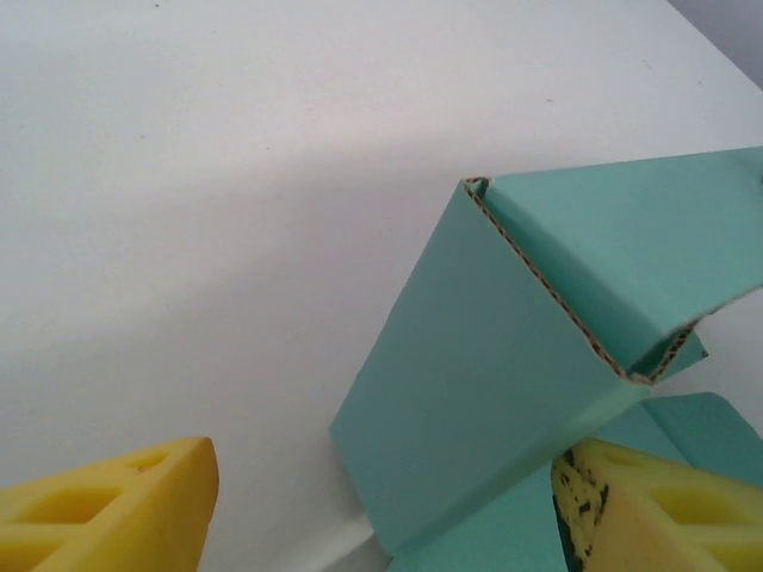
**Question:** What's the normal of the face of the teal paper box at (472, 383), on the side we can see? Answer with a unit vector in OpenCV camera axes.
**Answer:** (-0.81, 0.18, -0.56)

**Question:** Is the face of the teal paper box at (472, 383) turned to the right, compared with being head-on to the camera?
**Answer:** No.

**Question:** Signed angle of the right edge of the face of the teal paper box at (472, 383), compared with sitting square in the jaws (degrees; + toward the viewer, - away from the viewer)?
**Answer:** 53

